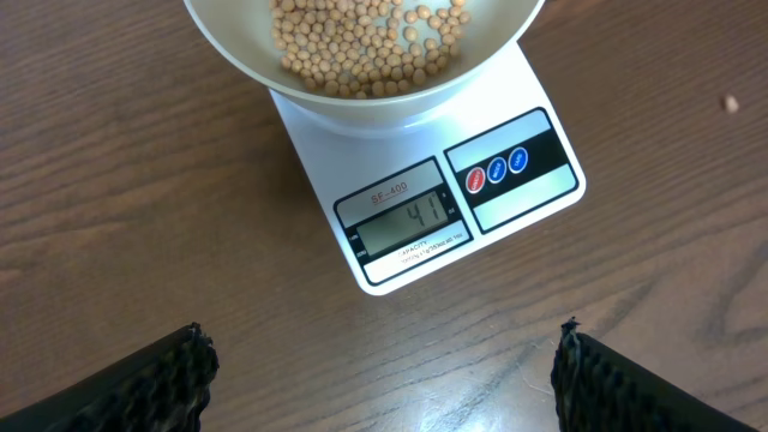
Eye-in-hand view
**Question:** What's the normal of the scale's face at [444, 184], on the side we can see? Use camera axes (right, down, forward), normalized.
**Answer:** x=0.02, y=-0.05, z=-1.00

